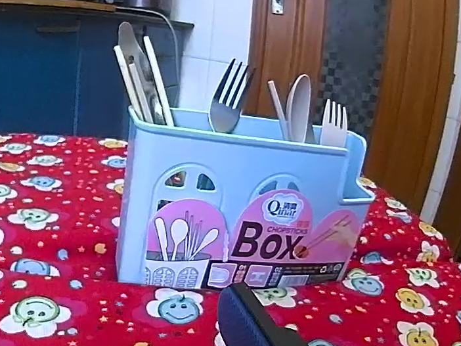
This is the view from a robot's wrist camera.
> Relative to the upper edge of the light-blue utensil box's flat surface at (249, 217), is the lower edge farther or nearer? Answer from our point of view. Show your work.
Normal (right, down, forward): x=0.31, y=0.36, z=-0.88
Result: Farther.
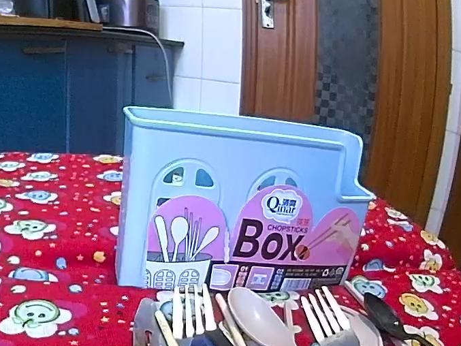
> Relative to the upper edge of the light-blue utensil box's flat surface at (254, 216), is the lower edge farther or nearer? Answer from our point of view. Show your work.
Normal (right, down, forward): x=0.32, y=0.28, z=-0.90
Result: Farther.
